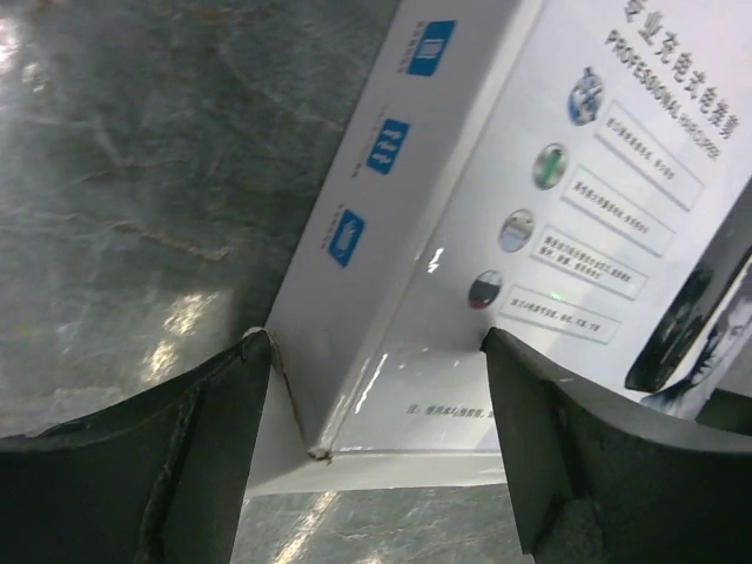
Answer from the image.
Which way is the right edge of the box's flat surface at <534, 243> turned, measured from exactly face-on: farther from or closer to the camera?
Farther from the camera

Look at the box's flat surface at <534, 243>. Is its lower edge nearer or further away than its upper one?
Further away

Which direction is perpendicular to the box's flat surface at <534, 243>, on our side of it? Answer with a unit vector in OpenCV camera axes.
x=0.47, y=0.41, z=-0.78

